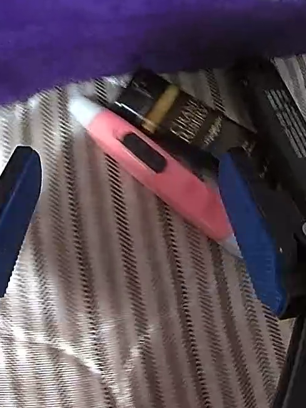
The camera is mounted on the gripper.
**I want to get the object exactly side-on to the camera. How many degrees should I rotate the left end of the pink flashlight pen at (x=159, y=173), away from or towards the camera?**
turn it 5° towards the camera

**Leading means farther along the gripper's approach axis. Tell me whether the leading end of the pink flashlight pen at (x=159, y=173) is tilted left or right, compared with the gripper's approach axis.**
left

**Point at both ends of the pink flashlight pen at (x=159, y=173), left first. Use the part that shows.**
(x=73, y=96) and (x=246, y=247)

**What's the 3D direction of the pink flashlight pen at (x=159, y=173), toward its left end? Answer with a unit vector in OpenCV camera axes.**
(-0.74, -0.67, 0.04)

